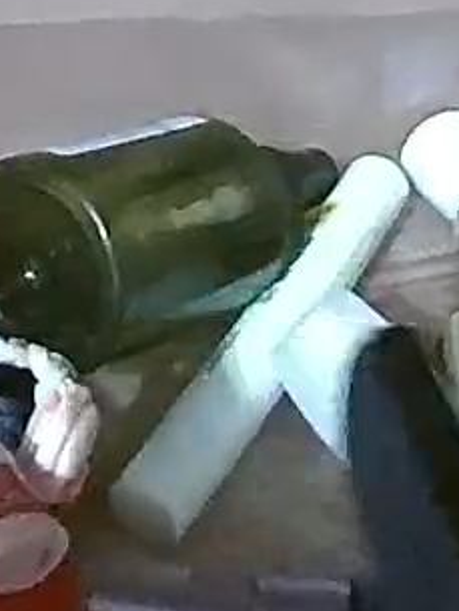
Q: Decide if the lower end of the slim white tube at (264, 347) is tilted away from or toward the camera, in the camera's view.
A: toward the camera
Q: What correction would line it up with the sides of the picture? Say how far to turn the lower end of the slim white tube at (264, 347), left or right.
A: turn it right by 35 degrees
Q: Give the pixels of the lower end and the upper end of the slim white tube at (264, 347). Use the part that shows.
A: (130, 529) and (392, 160)
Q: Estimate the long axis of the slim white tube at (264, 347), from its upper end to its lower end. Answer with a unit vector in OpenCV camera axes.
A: [-0.48, 0.64, -0.60]
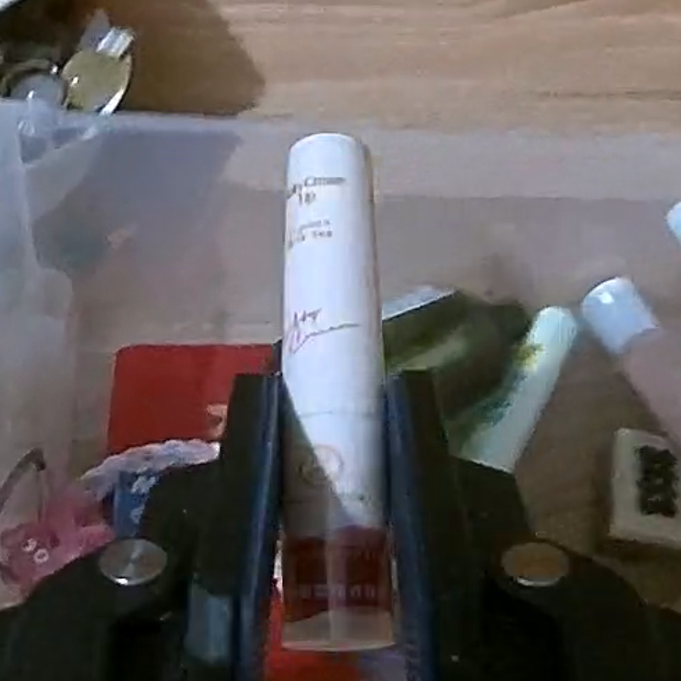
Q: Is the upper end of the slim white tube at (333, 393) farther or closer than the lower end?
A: farther
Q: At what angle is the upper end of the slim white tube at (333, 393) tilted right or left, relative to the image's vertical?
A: left by 1 degree
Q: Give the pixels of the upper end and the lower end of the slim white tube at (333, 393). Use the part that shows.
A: (330, 134) and (336, 649)
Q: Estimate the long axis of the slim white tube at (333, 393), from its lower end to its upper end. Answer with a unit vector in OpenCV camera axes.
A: [-0.01, -0.89, 0.45]
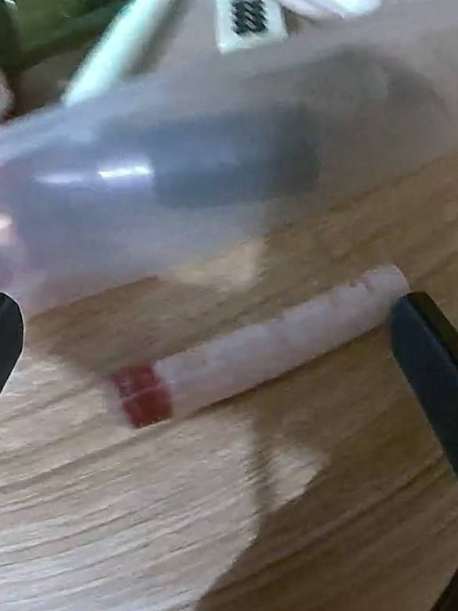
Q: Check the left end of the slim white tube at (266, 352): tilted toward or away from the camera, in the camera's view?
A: toward the camera
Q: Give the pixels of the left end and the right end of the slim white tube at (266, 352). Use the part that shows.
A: (120, 409) and (407, 281)
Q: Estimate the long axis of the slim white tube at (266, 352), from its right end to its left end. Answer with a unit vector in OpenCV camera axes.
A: [-0.91, 0.38, -0.14]
